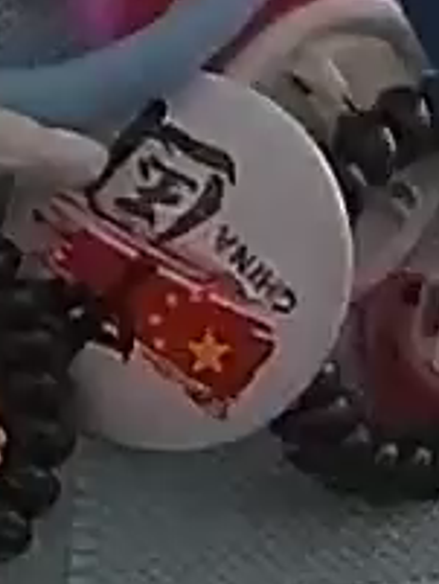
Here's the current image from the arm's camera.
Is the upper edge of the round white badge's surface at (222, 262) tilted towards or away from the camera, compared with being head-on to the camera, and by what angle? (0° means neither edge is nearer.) 13° towards
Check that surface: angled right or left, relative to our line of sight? left
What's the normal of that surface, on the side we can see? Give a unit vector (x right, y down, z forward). [-0.17, 0.23, -0.96]
